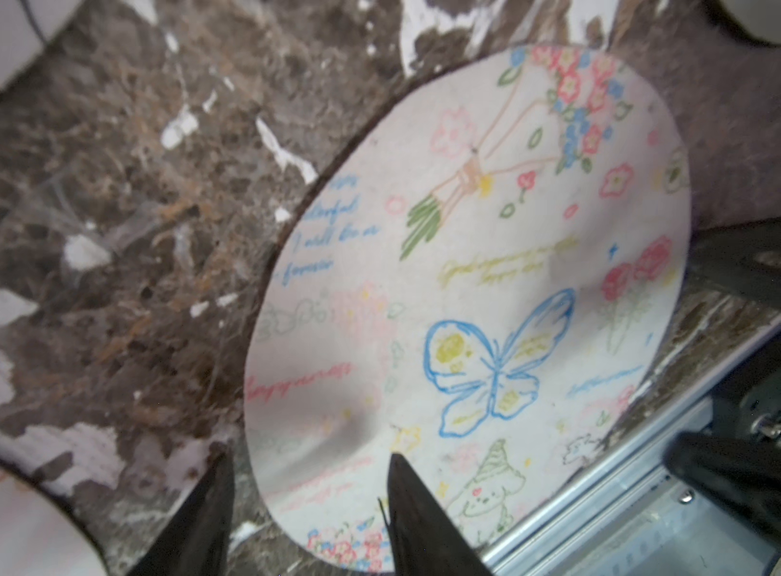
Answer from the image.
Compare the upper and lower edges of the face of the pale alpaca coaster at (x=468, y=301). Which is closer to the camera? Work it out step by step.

Normal (right, down, forward): (0.48, 0.35, -0.80)
Result: the upper edge

